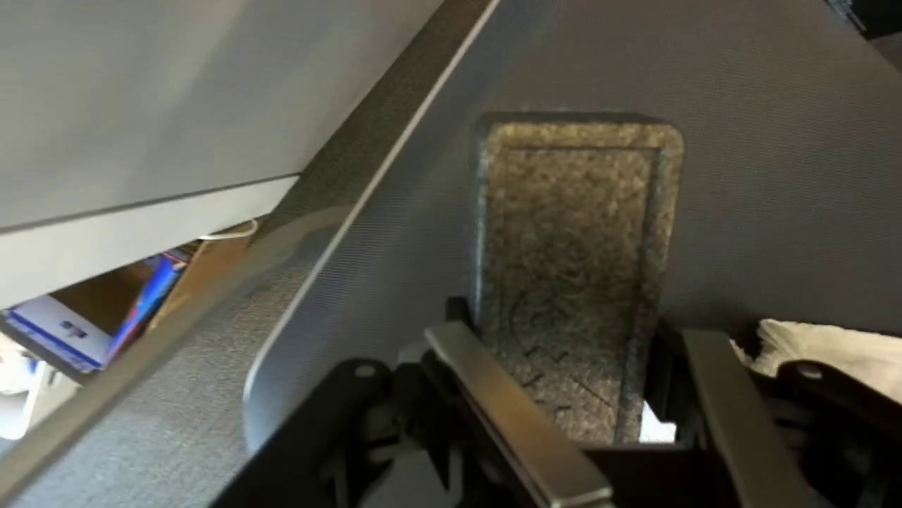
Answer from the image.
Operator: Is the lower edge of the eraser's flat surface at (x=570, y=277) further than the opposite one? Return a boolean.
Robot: true
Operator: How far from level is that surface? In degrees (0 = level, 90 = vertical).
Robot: 6°
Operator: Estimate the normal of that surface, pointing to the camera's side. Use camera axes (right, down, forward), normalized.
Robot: (0.03, 0.27, -0.96)
